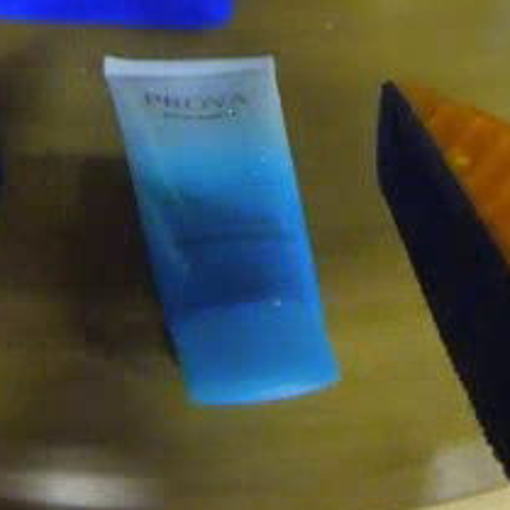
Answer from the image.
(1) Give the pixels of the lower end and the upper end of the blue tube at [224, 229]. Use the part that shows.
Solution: [261, 404] and [188, 45]
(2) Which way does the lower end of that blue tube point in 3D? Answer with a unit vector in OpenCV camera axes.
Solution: (0.18, 0.92, -0.34)
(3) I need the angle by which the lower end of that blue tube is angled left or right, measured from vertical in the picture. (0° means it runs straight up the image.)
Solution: Right by 12 degrees.
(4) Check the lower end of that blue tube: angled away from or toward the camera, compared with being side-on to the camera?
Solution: Toward.
